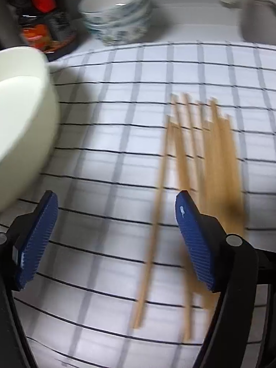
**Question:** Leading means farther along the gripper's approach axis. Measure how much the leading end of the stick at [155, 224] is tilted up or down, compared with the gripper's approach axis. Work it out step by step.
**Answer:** Ends: upper [168, 116]; lower [134, 328]
Axis, lower to upper (right, down, forward): [0.16, -0.92, 0.37]
Fingers: [-0.09, -0.42, 0.90]
Result: Up by 44°.

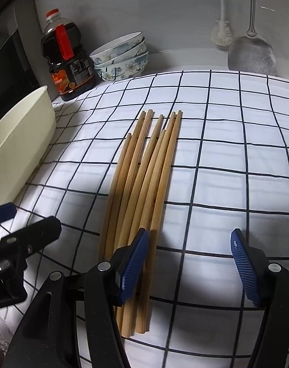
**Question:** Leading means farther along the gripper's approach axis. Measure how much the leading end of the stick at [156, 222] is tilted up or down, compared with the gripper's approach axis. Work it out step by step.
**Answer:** Ends: upper [180, 110]; lower [140, 333]
Axis, lower to upper (right, down, forward): [0.23, -0.83, 0.50]
Fingers: [0.25, -0.21, 0.95]
Result: Up by 45°.

